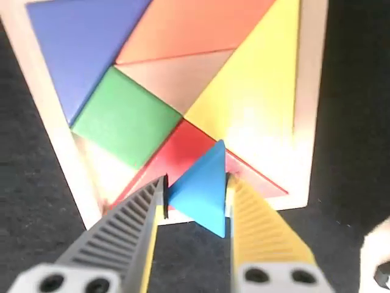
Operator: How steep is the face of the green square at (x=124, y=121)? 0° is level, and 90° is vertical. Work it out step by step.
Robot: Normal (right, down, forward): (0.05, 0.43, -0.90)
Up: (0.06, 0.45, -0.89)
Result: 1°
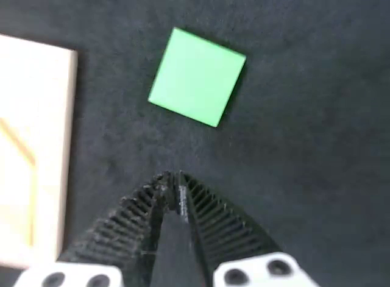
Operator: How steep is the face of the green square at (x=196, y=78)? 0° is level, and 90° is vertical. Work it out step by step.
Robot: Normal (right, down, forward): (-0.01, 0.26, -0.96)
Up: (0.01, 0.31, -0.95)
Result: 3°
